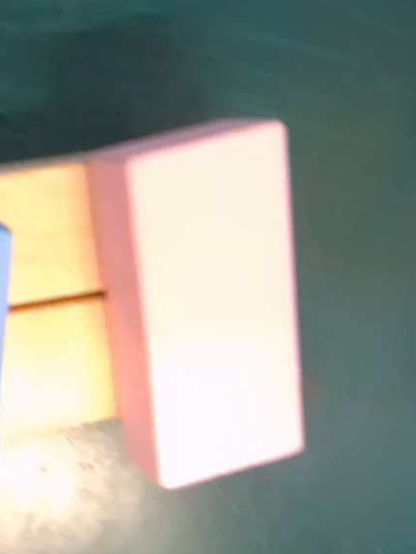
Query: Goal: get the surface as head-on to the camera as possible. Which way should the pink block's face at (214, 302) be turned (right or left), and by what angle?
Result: turn it 35° left
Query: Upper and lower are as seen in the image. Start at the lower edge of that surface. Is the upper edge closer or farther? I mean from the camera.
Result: closer
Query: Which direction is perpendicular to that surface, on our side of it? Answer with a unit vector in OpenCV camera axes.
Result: (0.55, 0.23, -0.80)
